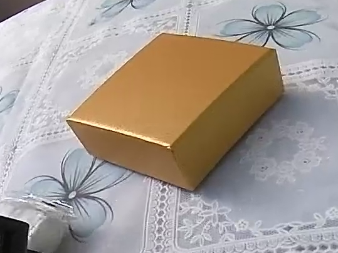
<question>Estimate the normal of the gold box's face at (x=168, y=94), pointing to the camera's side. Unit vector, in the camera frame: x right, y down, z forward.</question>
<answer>(-0.36, -0.70, -0.62)</answer>
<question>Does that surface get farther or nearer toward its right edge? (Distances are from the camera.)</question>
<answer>Nearer.</answer>
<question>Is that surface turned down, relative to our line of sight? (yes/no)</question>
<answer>No.</answer>
